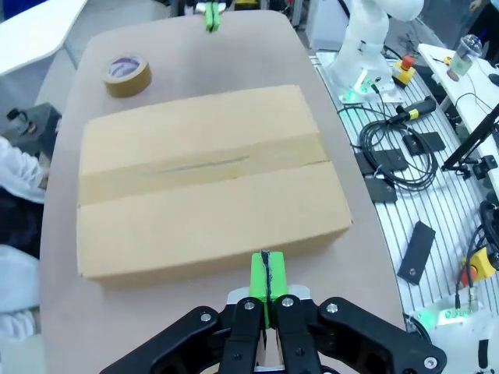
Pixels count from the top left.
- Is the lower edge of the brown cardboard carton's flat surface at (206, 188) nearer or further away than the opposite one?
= nearer
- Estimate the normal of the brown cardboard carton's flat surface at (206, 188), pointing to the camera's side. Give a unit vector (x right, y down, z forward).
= [0.06, -0.43, -0.90]
